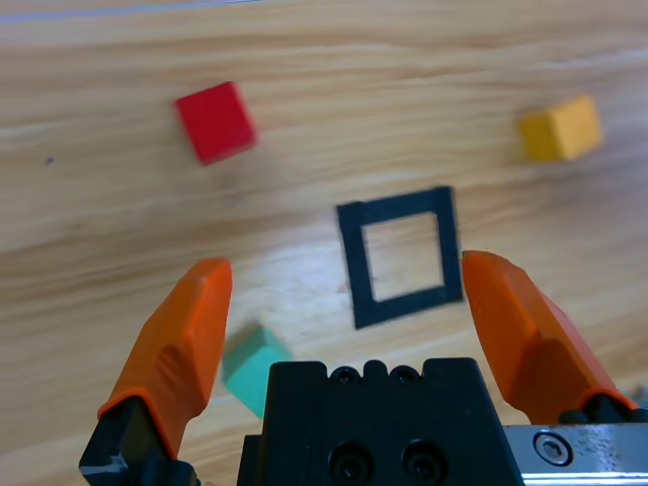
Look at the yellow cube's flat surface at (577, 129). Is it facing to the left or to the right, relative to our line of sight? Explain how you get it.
Normal (right, down, forward): (0.22, 0.11, -0.97)
Result: Right.
